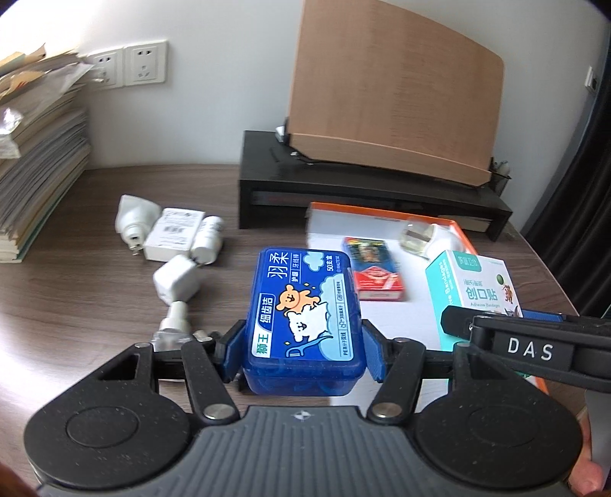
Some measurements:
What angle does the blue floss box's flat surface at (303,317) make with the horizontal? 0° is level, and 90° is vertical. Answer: 4°
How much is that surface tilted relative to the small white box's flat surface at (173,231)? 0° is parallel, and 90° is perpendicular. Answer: 6°
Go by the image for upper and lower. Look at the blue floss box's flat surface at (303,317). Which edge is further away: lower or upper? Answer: the upper edge
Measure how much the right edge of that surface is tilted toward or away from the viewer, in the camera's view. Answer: 5° away from the viewer
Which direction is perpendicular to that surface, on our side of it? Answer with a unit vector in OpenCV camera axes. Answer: x=0.08, y=-0.76, z=-0.64
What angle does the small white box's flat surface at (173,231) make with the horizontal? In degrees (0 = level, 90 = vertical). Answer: 2°
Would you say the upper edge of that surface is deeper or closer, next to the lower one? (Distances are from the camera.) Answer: deeper
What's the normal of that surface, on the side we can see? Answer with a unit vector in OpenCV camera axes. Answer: x=0.18, y=-0.74, z=-0.65
